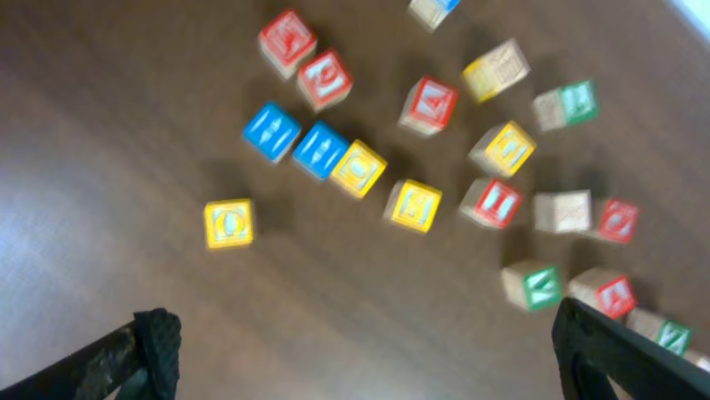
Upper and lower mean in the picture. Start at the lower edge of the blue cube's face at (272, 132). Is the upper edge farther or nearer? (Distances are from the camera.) Farther
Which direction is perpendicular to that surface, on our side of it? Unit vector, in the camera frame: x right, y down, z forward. [0.18, -0.07, -0.98]
